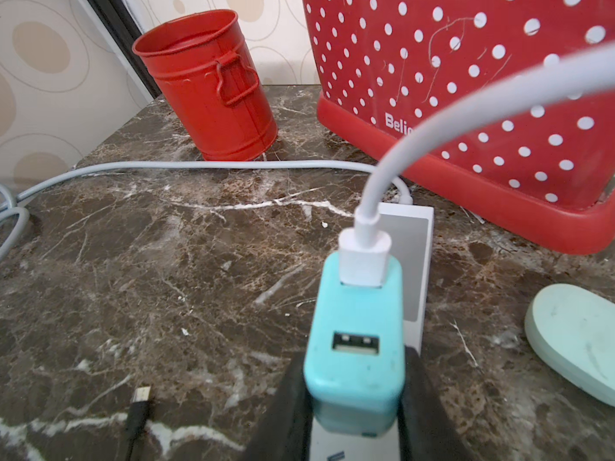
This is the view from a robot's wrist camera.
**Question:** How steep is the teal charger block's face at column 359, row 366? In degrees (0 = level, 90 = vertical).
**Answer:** 7°

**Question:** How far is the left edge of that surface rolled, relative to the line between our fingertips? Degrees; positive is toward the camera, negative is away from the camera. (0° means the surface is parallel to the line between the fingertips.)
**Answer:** -2

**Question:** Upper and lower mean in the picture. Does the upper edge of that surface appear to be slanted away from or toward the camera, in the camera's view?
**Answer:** Away

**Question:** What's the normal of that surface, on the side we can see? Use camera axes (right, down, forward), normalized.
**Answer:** [-0.15, -0.58, -0.80]

